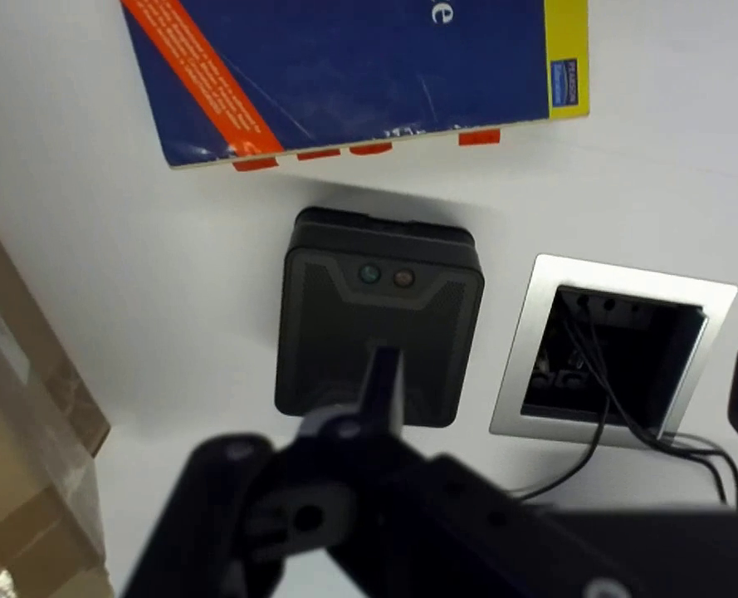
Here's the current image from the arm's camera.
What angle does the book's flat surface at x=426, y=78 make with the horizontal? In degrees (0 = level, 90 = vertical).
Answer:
4°
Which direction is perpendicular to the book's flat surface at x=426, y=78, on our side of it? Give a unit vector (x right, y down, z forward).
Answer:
[-0.05, 0.37, -0.93]
